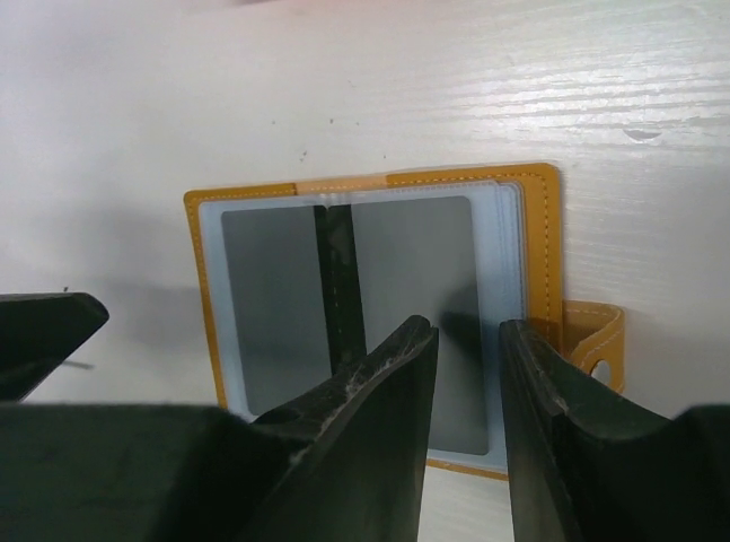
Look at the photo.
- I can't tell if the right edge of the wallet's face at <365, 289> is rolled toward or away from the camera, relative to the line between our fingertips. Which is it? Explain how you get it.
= Normal (right, down, forward): (-0.60, 0.17, -0.78)
Line between the fingertips: (0.98, 0.01, -0.21)
Result: Toward
